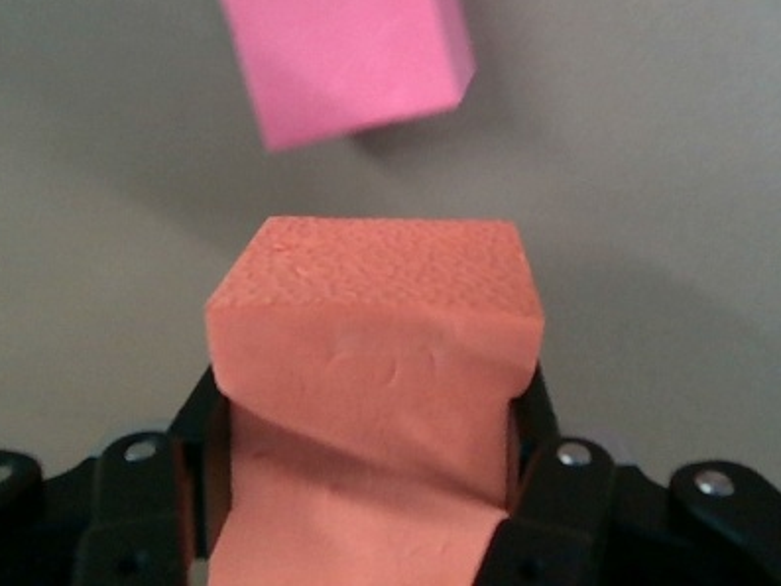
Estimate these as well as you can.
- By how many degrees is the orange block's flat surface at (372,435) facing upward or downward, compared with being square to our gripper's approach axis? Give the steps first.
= Normal (right, down, forward): x=-0.04, y=0.40, z=-0.91
Fingers: x=0.05, y=-0.30, z=0.95
Result: Downward by 6°.
